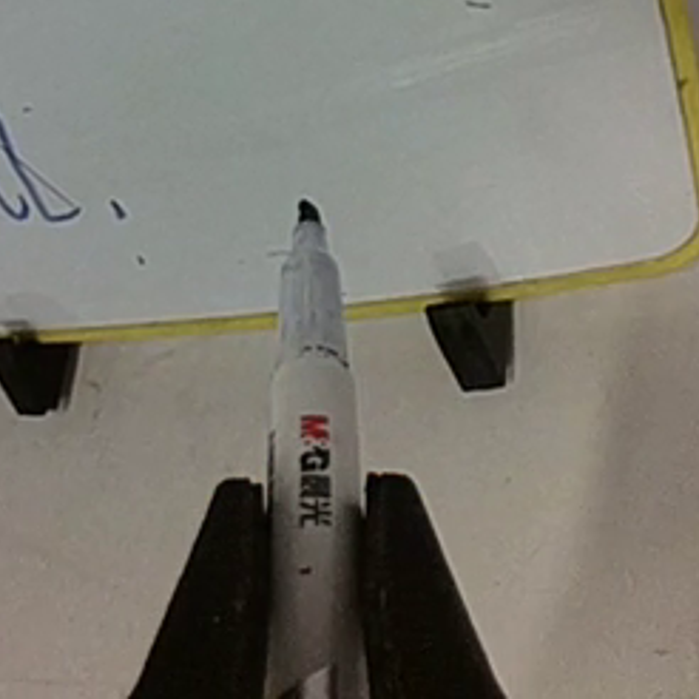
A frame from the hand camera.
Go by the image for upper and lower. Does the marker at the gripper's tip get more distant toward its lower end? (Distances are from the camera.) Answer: Nope.
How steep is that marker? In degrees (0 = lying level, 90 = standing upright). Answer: 24 degrees.
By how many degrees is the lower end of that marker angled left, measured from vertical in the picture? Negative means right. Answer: -1
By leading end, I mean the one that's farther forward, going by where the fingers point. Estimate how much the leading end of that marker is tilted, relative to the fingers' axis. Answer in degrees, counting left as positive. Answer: 1
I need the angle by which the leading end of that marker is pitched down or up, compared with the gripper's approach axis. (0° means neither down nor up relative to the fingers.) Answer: 2 degrees down.
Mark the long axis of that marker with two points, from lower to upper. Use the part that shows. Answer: [319, 698] and [309, 203]
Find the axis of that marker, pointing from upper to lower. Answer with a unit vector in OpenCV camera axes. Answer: [0.04, 0.69, -0.72]
